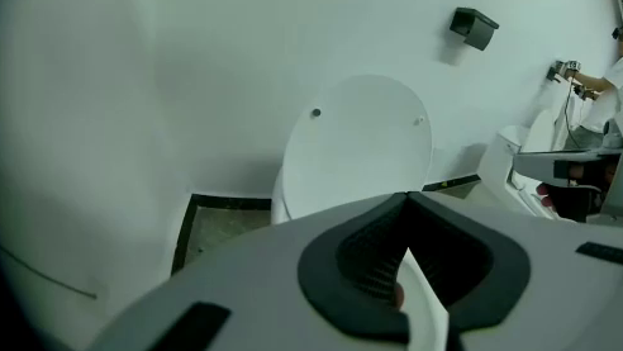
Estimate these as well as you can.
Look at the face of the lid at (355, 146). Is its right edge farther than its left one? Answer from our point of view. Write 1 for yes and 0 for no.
1
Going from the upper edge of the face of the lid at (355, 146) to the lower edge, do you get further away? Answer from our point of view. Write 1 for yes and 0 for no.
1
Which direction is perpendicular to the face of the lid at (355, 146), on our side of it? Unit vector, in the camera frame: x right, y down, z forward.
[0.12, 0.55, -0.83]
